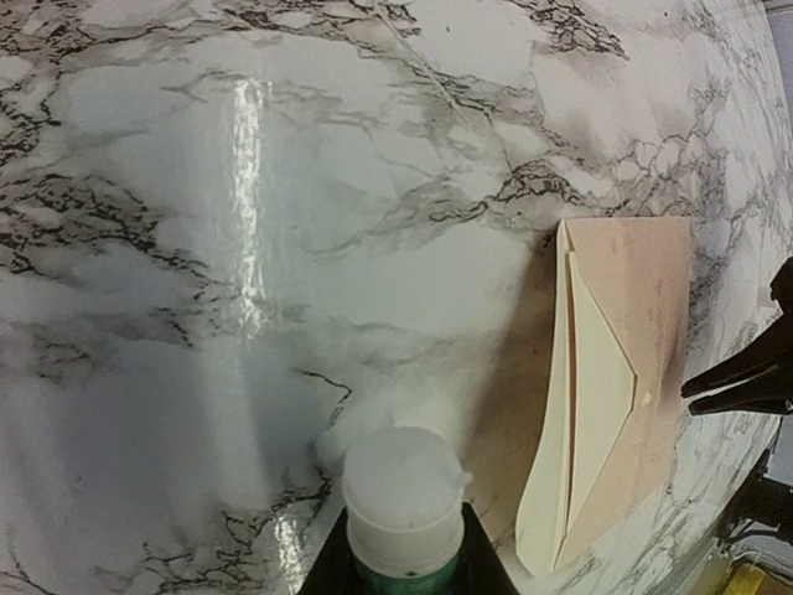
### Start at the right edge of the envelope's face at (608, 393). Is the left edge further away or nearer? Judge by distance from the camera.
Nearer

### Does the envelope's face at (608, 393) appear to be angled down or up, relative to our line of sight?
Down

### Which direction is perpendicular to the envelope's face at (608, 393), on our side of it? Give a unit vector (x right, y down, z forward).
x=0.46, y=0.09, z=-0.88

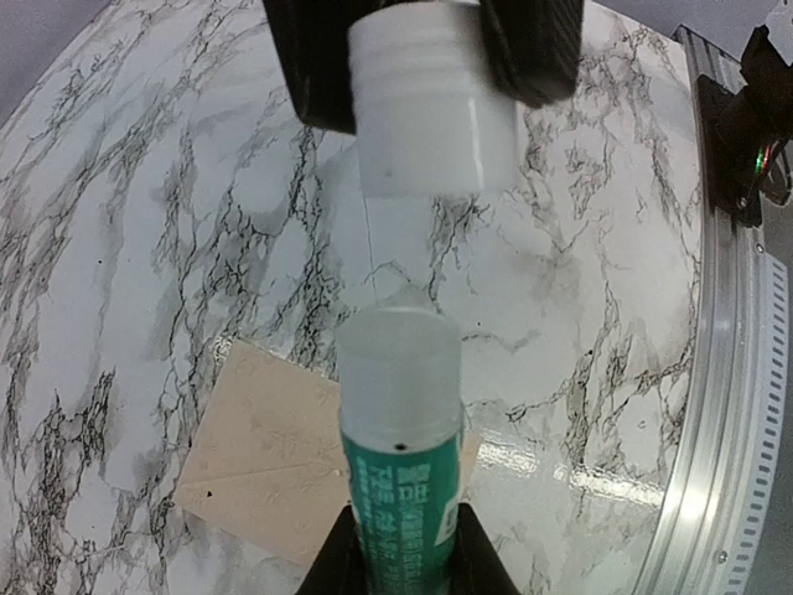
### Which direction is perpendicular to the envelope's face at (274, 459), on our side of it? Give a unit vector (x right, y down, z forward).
x=0.04, y=-0.30, z=-0.95

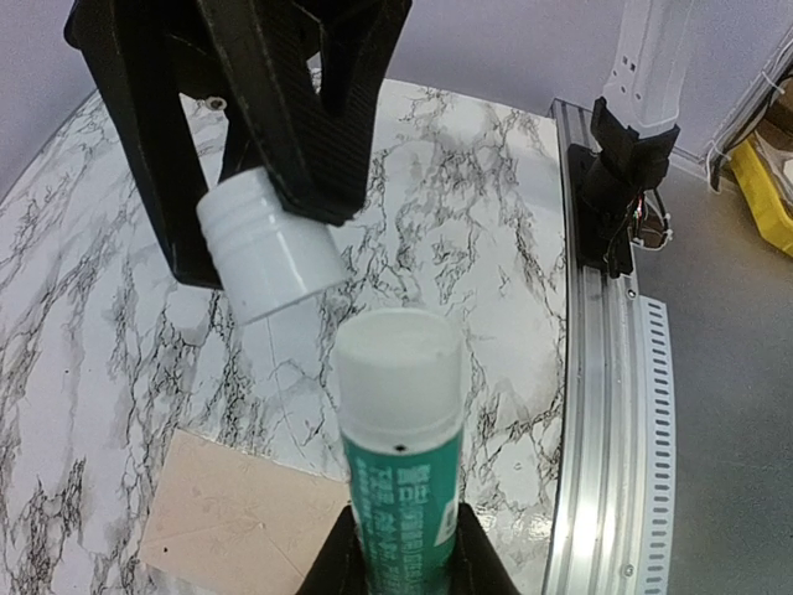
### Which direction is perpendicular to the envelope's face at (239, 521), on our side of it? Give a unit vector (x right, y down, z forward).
x=0.10, y=-0.48, z=-0.87

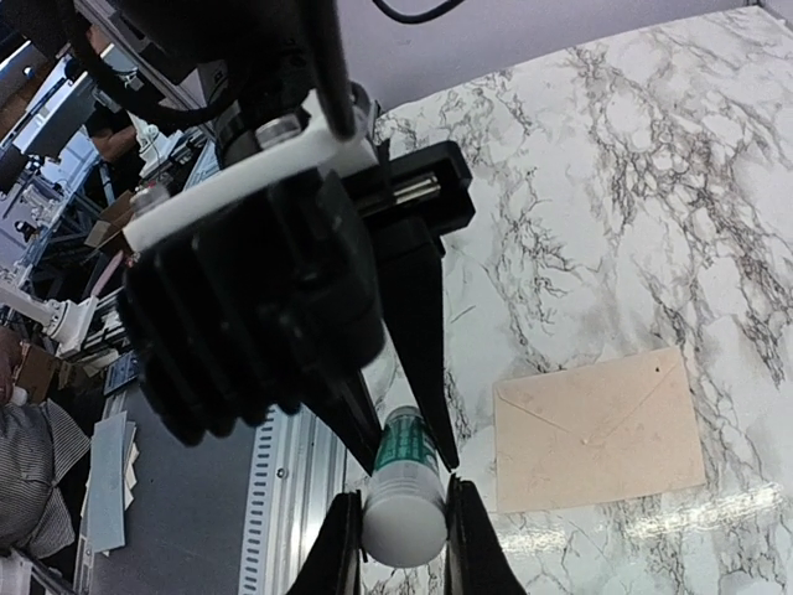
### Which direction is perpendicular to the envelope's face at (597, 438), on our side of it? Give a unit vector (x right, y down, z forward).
x=-0.46, y=-0.49, z=-0.74

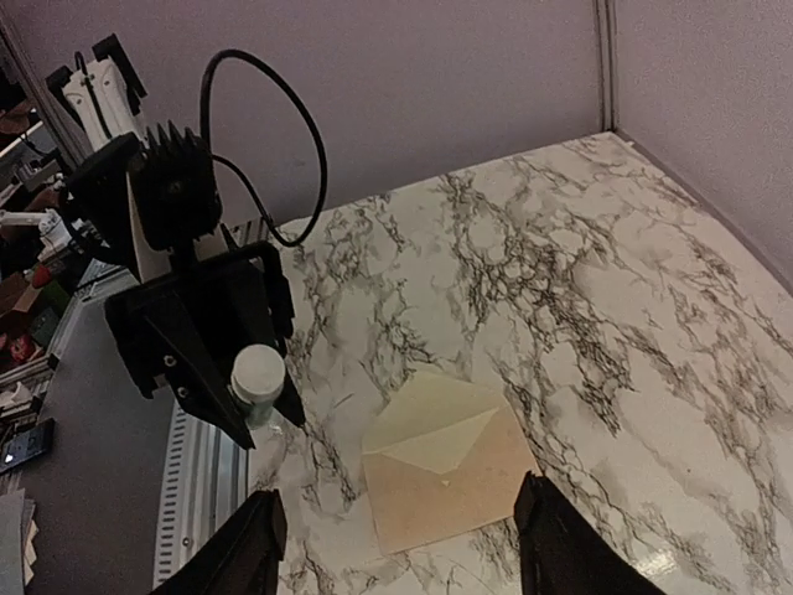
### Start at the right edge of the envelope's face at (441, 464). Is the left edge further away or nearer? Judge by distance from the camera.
Further away

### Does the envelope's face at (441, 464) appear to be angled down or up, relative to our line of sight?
Up

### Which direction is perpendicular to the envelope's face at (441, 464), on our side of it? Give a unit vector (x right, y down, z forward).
x=-0.25, y=-0.68, z=-0.69

